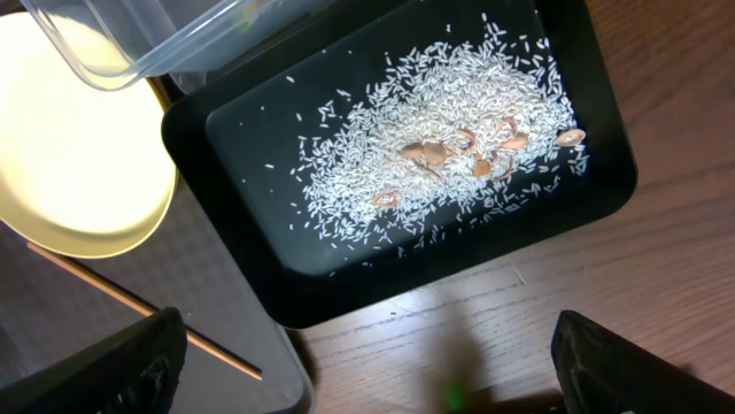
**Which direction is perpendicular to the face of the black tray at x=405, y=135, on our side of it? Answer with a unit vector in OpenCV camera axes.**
[-0.10, 0.30, -0.95]

